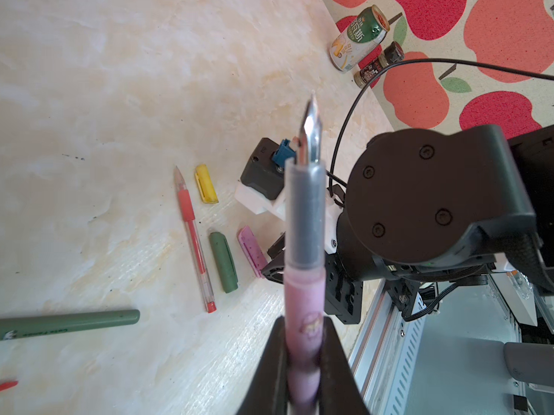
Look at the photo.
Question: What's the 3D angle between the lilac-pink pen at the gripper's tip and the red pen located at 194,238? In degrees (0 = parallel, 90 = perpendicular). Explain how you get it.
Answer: Ends: lower 302,413; upper 309,94
Axis, upper to lower (right, down, forward): [0.02, 0.93, 0.36]
Other ends: upper 176,166; lower 212,312
Other axis, lower to upper: [-0.29, -0.95, 0.04]
Result: 29°

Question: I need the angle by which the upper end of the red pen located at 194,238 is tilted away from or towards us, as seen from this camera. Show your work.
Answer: Ends: upper 176,166; lower 212,312
Axis, lower to upper (right, down, forward): [-0.29, -0.95, 0.04]
Result: Away by 2°

